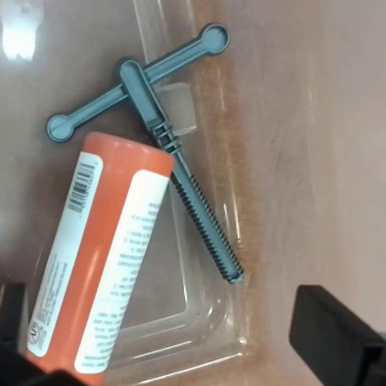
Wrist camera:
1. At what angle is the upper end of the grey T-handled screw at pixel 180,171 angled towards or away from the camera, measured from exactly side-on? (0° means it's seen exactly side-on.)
12 degrees towards the camera
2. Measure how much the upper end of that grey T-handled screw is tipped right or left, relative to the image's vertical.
26 degrees left
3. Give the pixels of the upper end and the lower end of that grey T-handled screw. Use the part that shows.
124,58 and 235,282
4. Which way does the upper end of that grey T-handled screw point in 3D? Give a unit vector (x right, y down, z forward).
x=-0.43, y=-0.87, z=-0.25
